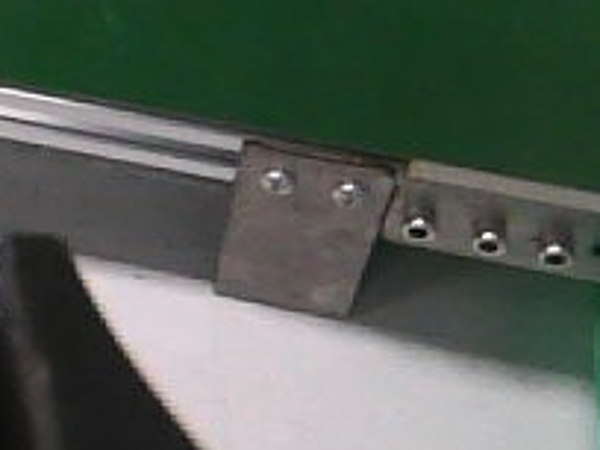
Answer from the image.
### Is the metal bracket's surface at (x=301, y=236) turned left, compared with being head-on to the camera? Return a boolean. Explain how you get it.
Normal (right, down, forward): (-0.11, 0.86, -0.50)
Result: True

